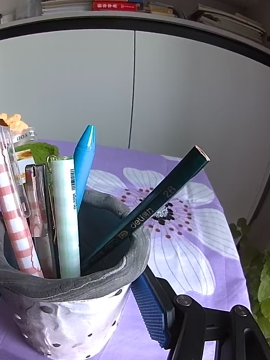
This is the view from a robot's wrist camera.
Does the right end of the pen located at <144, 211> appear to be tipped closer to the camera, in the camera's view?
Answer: yes
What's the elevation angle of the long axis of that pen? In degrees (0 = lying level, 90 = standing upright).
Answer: 61 degrees
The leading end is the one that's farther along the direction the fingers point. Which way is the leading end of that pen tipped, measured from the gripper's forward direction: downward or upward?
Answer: down
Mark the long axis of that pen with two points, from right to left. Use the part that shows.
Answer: <203, 151> and <81, 267>
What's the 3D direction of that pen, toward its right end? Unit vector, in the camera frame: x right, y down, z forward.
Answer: x=0.61, y=-0.68, z=-0.41
